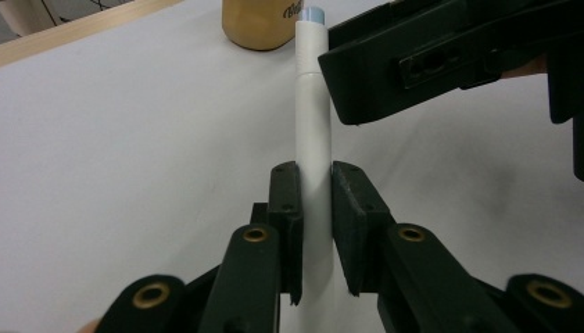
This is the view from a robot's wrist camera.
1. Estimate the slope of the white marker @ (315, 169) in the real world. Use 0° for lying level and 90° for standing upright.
34 deg
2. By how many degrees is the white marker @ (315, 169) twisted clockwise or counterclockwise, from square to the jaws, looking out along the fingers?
counterclockwise by 1 deg
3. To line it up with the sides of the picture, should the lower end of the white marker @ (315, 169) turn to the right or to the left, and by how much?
turn it to the left by 1 deg
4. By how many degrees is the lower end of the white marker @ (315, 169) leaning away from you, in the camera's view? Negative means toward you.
-8
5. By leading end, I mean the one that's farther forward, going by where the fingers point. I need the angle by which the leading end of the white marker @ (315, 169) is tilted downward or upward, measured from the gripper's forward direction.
upward by 65 deg
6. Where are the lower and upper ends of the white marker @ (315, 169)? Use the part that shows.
(319, 332) and (310, 7)
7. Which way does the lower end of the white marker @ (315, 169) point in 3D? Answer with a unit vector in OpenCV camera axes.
x=0.02, y=0.99, z=-0.12
